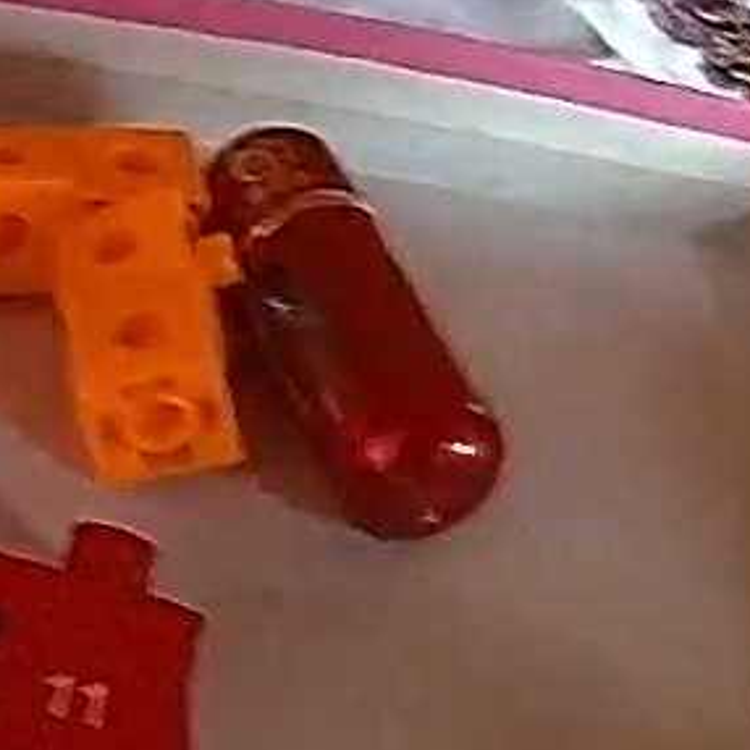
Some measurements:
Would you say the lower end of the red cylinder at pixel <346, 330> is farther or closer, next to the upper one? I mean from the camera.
closer
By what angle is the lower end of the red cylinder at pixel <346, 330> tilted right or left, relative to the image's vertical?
right by 25 degrees
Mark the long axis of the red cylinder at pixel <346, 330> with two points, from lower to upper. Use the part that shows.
<441, 531> and <250, 131>
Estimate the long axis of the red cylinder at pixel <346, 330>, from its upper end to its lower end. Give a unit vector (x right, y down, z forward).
(0.36, 0.76, -0.53)
